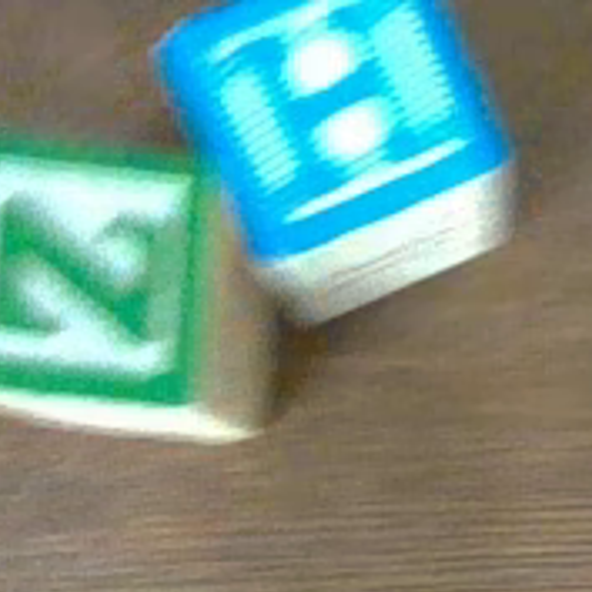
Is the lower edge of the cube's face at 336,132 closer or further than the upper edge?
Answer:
closer
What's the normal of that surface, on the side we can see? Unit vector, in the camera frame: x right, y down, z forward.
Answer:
x=-0.19, y=-0.22, z=-0.96
